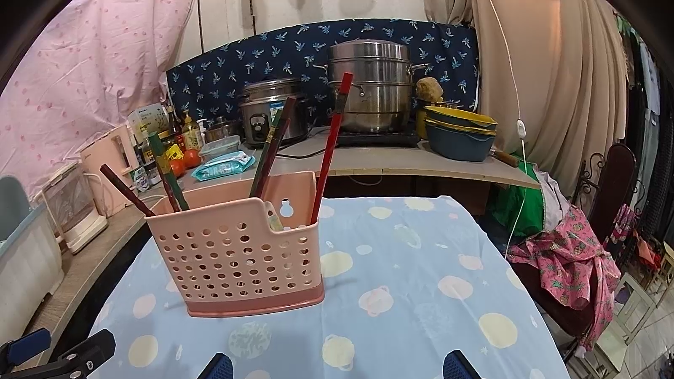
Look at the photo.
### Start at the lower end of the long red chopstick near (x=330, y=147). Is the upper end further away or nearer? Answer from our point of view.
nearer

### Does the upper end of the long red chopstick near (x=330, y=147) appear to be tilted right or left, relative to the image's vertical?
right

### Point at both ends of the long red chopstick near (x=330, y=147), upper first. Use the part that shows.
(x=349, y=72) and (x=313, y=224)

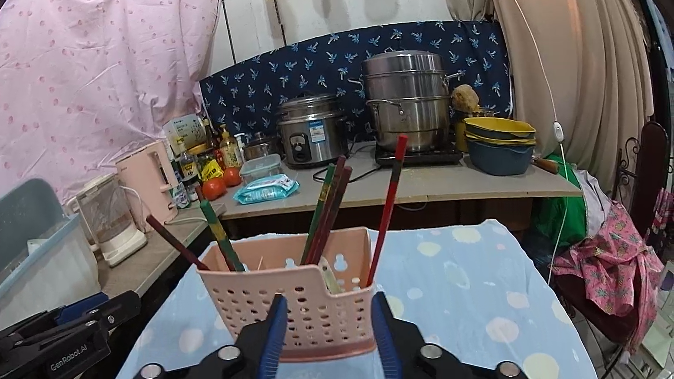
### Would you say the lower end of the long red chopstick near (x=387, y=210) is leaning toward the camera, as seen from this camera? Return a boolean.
false

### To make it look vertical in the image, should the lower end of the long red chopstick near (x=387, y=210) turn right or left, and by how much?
turn it 13 degrees right

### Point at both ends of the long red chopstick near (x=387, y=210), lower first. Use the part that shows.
(x=368, y=286) and (x=404, y=134)

